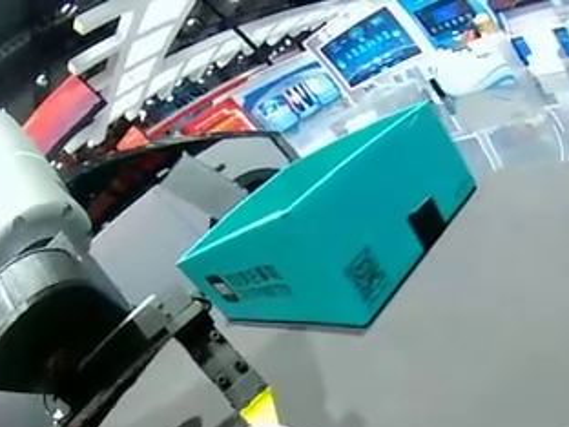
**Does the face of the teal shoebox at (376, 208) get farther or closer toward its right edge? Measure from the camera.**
farther

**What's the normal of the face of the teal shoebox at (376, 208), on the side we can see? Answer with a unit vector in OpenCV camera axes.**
(0.51, -0.20, -0.84)

